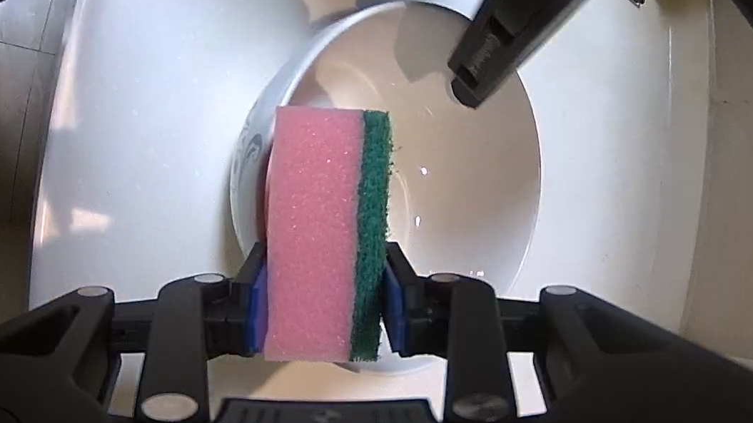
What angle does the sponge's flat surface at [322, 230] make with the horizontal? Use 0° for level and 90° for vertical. 35 deg.
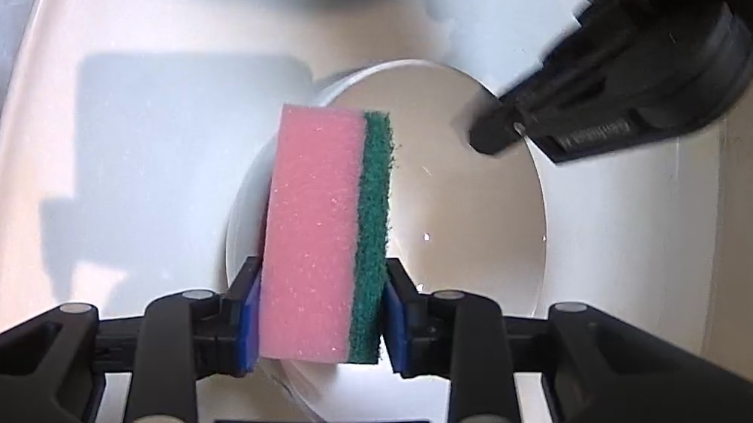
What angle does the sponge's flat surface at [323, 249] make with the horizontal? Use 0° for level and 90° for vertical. 36 deg.
